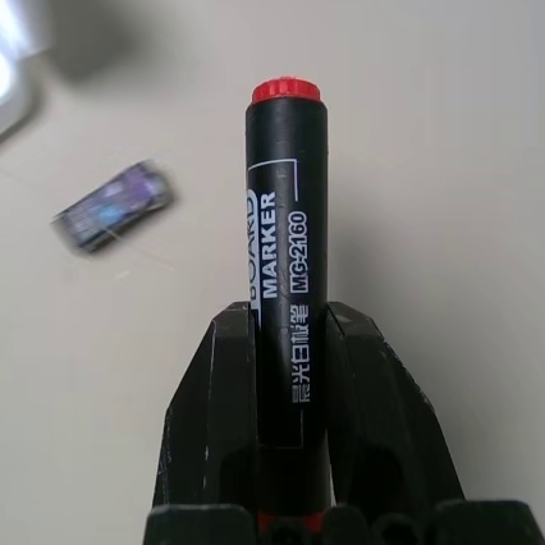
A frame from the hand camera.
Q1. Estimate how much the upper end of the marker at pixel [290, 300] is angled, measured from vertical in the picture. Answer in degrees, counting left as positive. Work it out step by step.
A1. Ends: upper [284, 78]; lower [295, 527]
Result: 1

